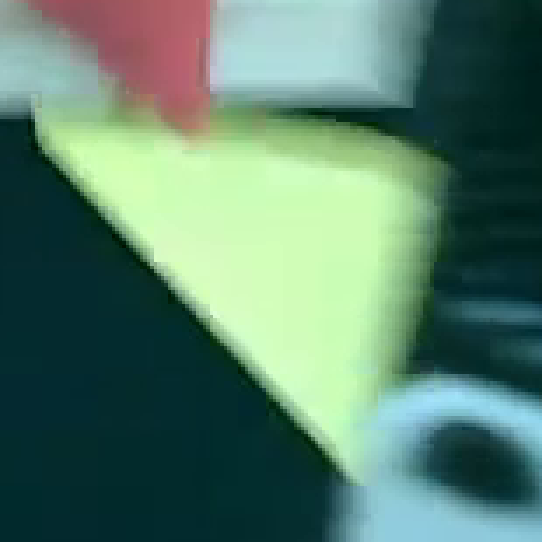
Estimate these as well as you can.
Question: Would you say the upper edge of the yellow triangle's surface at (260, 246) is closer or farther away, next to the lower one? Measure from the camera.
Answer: Closer.

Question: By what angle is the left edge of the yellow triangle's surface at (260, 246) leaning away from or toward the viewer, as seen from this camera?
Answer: Toward by 11°.

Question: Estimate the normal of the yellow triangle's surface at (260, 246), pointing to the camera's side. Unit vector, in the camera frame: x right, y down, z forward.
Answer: [0.14, 0.71, -0.69]

